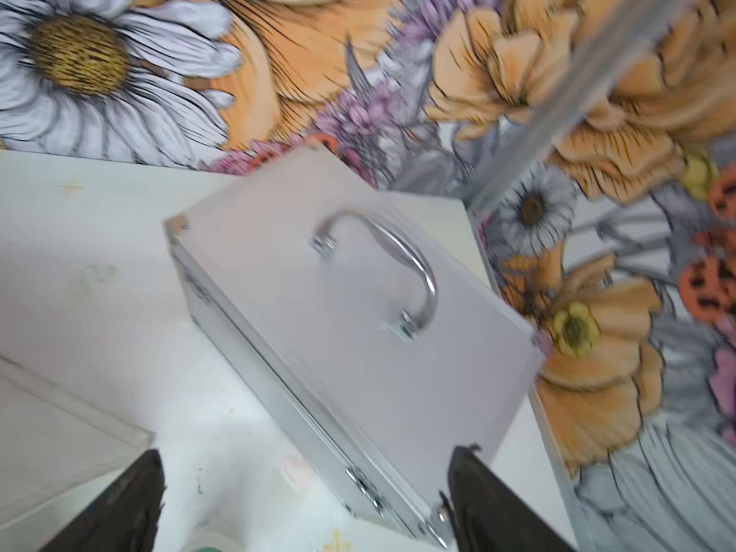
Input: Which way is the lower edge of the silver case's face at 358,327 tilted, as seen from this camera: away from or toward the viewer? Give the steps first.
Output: Normal (right, down, forward): (0.31, -0.48, -0.82)
Result: Toward
